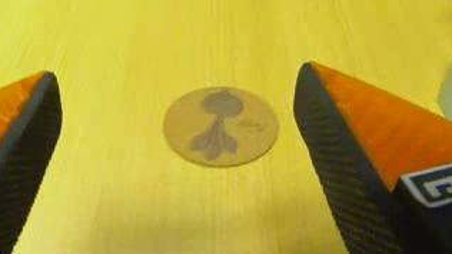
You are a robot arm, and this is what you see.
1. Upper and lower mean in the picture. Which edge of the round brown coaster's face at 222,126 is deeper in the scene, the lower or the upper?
The upper edge.
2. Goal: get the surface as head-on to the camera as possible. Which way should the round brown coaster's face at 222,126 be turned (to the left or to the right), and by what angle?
Turn it to the left by 3 deg.
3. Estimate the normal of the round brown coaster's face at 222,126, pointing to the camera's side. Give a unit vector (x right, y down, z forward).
x=0.05, y=-0.51, z=-0.86
